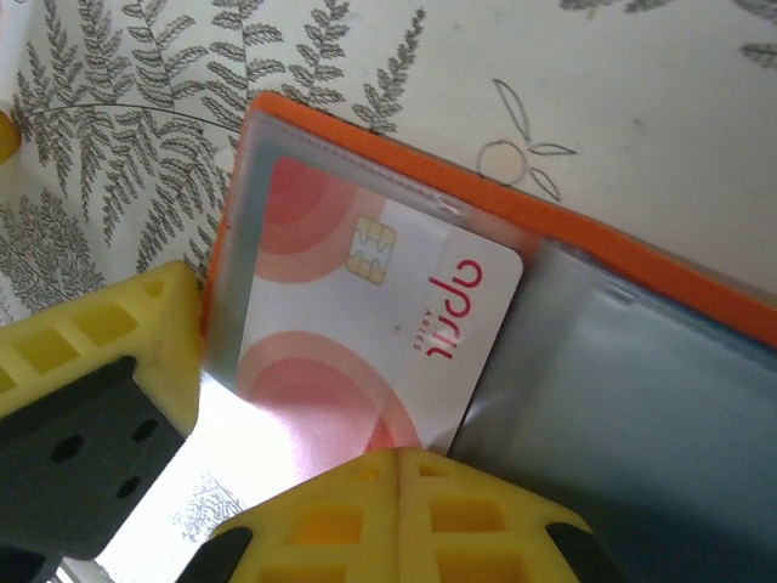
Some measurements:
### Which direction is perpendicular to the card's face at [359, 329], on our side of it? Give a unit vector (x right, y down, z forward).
[-0.52, 0.20, -0.83]

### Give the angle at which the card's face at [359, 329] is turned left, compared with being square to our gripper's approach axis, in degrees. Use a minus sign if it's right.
32

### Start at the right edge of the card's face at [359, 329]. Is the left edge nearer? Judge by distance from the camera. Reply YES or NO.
NO

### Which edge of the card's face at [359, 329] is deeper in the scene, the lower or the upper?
Lower.

